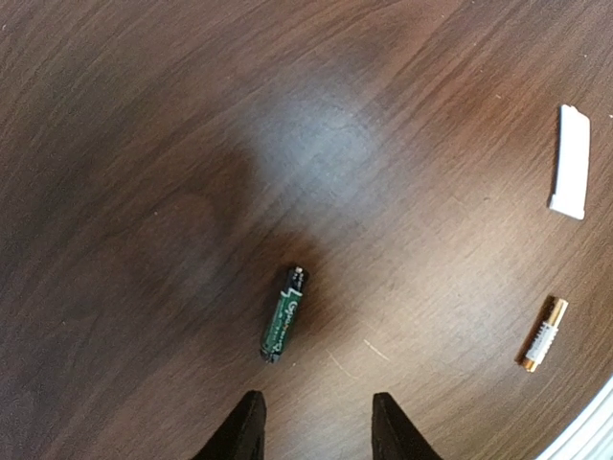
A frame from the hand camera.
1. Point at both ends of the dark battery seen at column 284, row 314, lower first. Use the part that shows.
column 267, row 361 and column 301, row 267
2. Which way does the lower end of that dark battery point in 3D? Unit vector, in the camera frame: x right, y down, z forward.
(-0.34, 0.94, 0.04)
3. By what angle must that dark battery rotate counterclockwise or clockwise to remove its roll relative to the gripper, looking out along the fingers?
Turn it 21° counterclockwise
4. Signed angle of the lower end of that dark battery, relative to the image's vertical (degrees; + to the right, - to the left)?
-20
